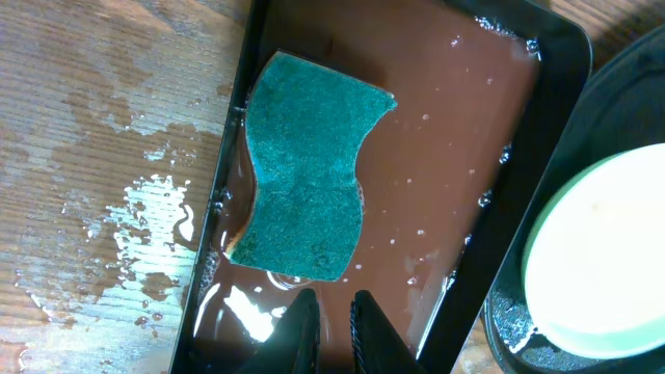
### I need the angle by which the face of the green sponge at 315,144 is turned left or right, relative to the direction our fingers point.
12 degrees right

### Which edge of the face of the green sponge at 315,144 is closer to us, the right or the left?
Left

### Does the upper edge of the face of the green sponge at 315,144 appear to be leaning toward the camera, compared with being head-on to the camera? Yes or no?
Yes

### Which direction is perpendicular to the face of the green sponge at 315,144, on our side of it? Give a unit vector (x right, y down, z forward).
[0.19, 0.29, -0.94]

